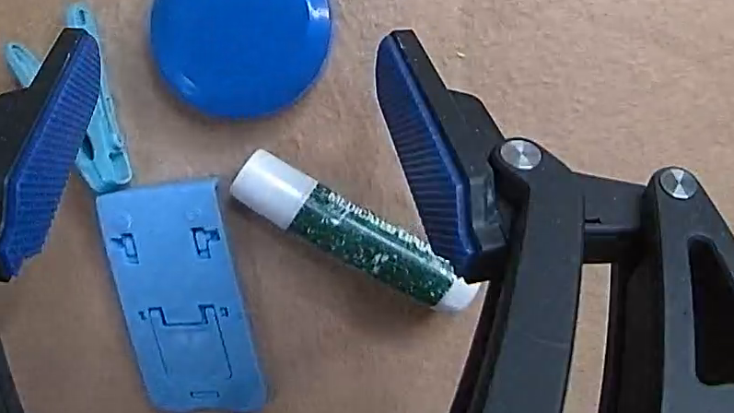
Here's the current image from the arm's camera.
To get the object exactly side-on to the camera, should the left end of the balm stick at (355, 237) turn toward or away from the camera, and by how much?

turn it 6° away from the camera

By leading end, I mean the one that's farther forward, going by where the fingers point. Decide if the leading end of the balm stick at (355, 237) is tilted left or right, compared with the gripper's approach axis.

left

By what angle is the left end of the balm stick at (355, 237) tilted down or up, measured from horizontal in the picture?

30° up

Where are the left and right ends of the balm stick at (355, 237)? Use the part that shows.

(243, 166) and (472, 301)

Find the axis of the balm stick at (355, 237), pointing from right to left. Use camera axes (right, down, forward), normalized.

[-0.84, -0.54, -0.09]

